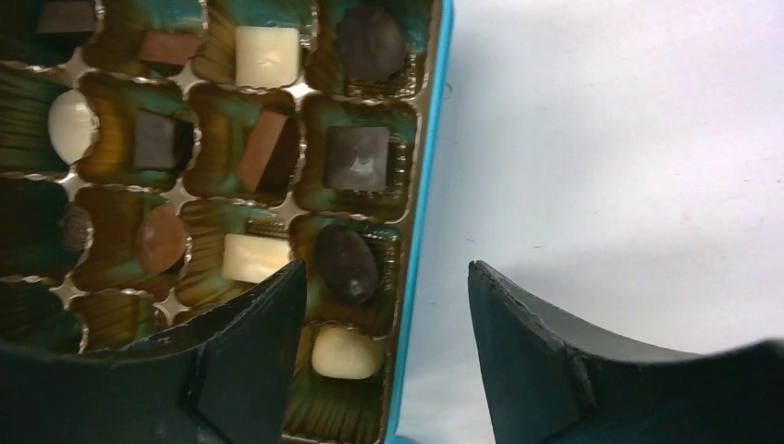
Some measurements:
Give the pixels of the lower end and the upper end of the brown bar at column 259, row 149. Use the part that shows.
column 243, row 187 and column 274, row 110

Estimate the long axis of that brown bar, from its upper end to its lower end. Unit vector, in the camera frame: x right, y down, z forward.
(-0.42, 0.89, 0.16)

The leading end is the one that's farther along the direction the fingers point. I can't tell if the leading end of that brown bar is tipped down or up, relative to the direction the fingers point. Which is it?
Up

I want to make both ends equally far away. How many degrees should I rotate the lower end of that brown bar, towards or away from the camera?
Turn it 8 deg towards the camera

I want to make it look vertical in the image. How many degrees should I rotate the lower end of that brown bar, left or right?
Turn it 22 deg right

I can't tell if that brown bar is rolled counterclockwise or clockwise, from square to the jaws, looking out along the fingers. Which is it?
Clockwise

